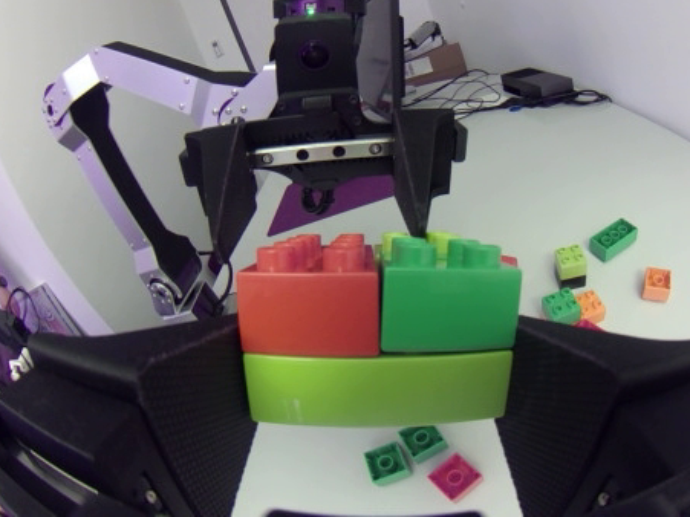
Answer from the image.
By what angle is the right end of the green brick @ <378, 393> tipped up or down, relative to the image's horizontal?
Up by 1 degree.
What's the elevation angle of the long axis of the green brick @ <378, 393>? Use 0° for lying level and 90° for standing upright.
19 degrees.
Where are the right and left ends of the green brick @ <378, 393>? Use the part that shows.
<514, 383> and <242, 387>
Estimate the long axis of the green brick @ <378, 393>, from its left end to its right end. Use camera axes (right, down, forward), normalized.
(1.00, 0.00, -0.07)
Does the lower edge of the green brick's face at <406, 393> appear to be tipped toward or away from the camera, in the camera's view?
Away.
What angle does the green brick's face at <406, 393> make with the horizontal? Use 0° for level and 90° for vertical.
67 degrees.
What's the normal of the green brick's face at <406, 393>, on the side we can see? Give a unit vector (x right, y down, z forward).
(-0.05, 0.23, -0.97)
